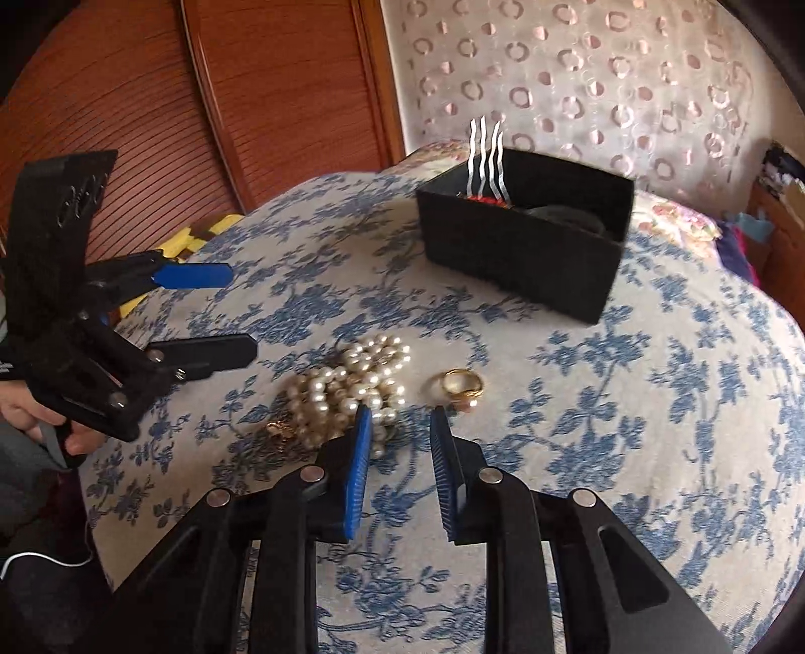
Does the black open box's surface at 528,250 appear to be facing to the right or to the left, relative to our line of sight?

To the left.

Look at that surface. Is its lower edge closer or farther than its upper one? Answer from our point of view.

Farther.

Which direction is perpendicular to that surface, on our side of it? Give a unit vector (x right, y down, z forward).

x=-0.62, y=0.64, z=-0.45

